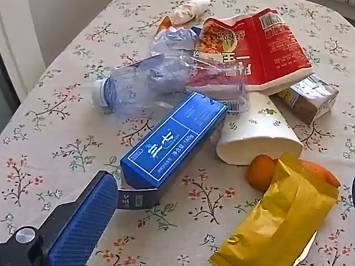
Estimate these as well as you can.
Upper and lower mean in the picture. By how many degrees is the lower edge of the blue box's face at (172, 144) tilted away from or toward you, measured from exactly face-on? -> Toward by 33°.
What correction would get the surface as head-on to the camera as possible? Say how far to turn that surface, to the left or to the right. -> Turn it left by 3°.
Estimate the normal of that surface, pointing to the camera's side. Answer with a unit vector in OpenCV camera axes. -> x=0.05, y=-0.58, z=-0.81
